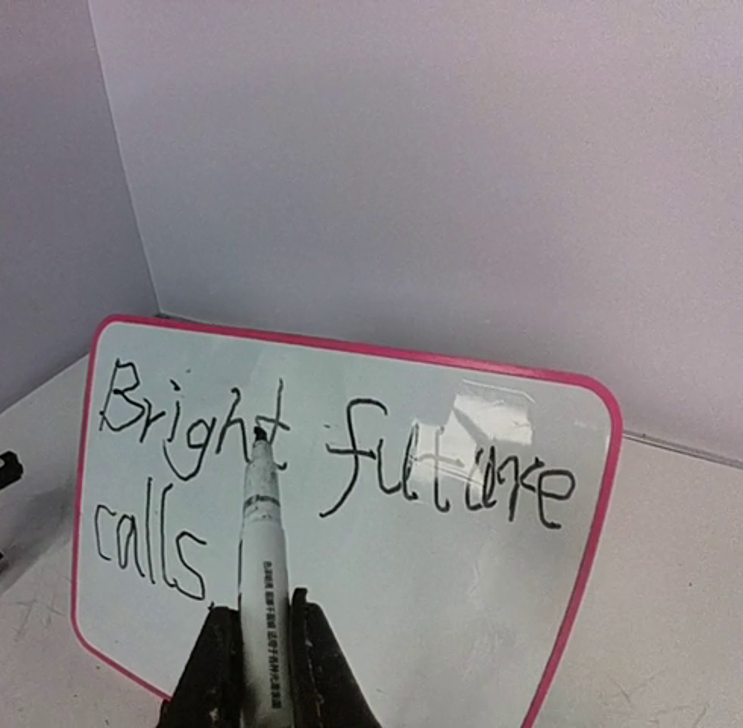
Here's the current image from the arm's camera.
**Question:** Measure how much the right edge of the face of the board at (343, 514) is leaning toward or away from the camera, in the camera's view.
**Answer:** 22° toward the camera

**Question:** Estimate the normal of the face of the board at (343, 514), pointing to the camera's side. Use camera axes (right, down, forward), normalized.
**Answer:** [-0.32, -0.05, -0.95]

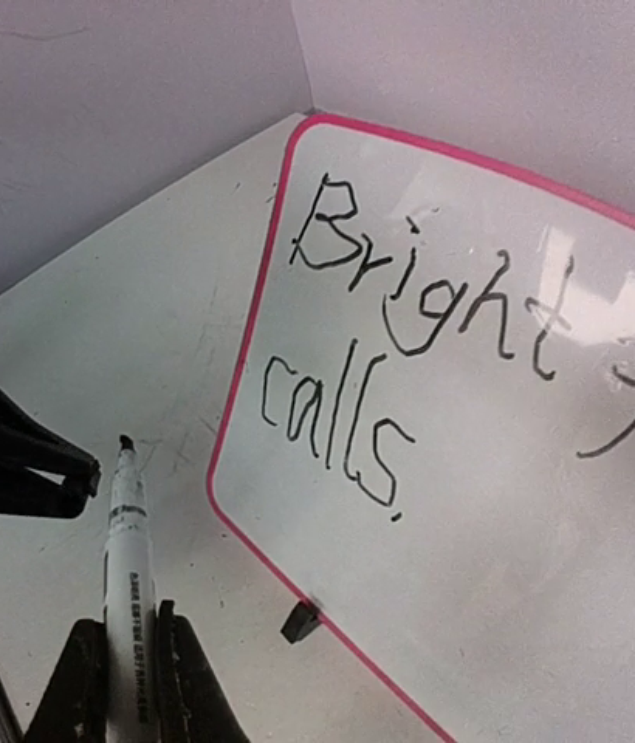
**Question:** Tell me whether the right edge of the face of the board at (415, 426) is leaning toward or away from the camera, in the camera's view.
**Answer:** toward the camera

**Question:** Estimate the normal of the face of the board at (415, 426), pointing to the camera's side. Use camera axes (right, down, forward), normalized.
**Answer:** [-0.62, 0.16, -0.77]

